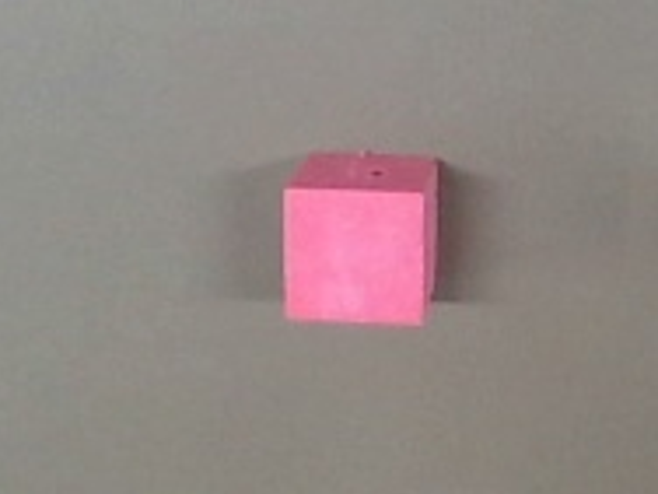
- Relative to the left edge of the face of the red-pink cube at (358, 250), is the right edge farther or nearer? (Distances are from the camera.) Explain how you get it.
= Normal (right, down, forward): (-0.19, 0.29, -0.94)
Result: Nearer.
